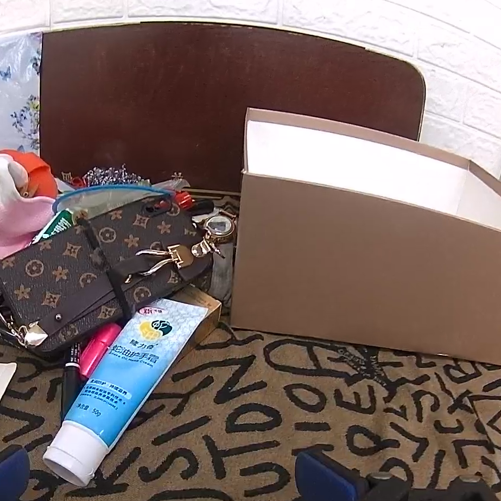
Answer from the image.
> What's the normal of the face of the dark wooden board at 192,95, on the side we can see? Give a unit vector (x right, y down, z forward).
(0.05, 0.42, -0.91)
